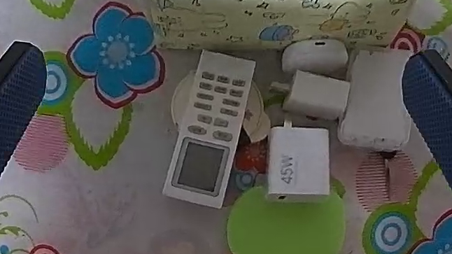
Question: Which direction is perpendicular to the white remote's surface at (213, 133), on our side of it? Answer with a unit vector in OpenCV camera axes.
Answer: (0.05, -0.17, -0.98)

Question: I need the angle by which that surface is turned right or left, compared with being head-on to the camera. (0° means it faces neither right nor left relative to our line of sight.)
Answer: 1 degree right

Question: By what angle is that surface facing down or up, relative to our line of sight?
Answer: 9 degrees up

